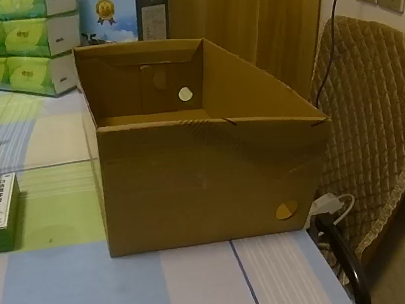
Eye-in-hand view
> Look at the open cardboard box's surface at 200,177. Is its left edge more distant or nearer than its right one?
nearer
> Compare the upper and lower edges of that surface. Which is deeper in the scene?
lower
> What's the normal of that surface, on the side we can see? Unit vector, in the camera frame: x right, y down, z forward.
[0.32, 0.46, -0.83]
